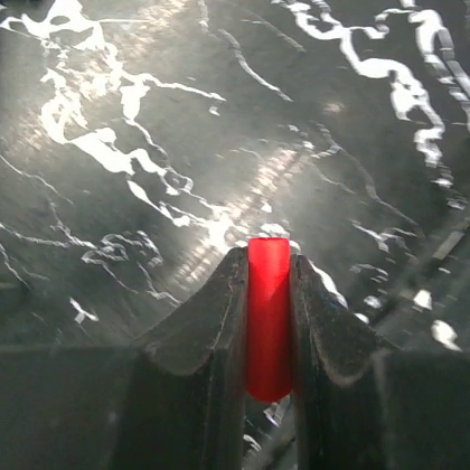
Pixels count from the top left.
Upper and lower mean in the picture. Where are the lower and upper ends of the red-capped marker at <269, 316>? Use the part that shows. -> <270, 401> and <268, 237>
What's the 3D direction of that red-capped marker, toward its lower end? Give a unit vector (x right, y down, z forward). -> [0.00, 0.99, -0.14]
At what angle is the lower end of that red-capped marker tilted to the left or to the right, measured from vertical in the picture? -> 0°
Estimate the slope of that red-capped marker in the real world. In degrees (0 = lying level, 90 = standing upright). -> 15°
